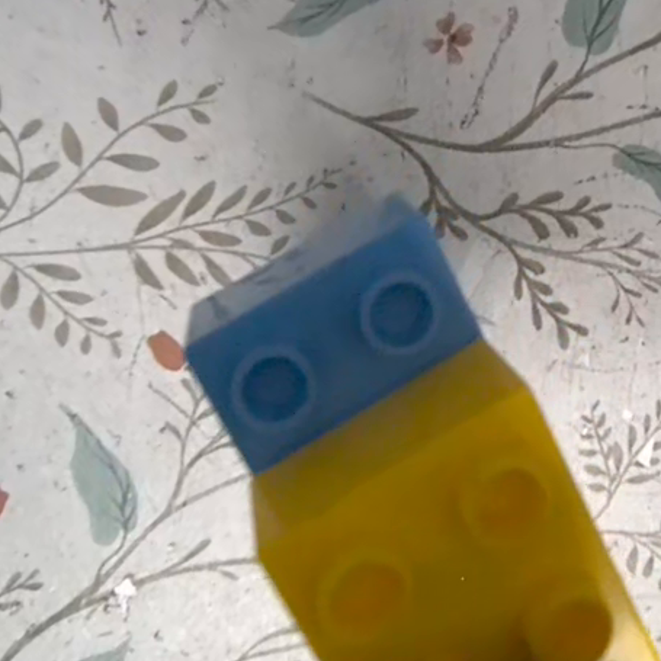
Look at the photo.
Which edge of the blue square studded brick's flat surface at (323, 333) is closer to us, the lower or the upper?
The upper edge.

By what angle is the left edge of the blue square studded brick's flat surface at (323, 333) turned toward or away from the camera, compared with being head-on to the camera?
4 deg away from the camera.

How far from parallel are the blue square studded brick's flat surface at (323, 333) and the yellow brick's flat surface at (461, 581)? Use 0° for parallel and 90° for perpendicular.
1 deg.

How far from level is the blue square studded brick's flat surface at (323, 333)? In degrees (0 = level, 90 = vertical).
10 deg.

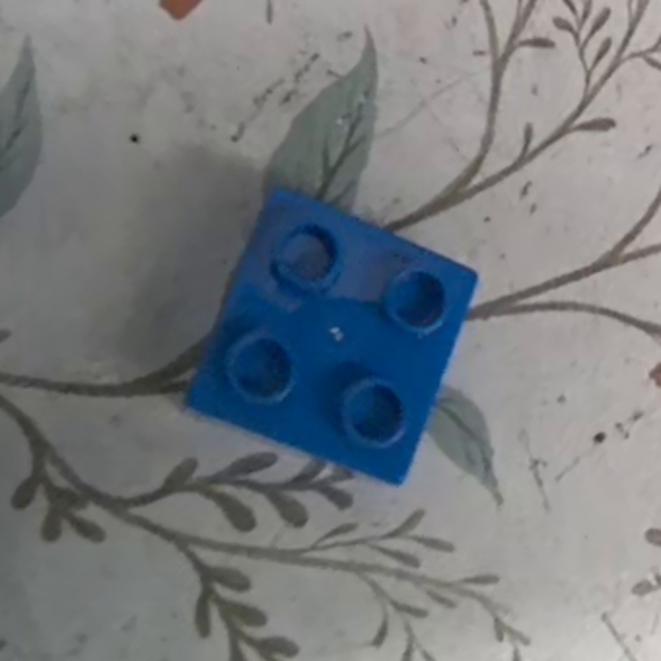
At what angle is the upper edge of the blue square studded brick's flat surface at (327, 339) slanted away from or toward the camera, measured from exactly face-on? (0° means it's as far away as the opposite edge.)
3 deg away from the camera.

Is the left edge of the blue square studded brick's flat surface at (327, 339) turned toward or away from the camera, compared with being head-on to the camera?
Toward the camera.

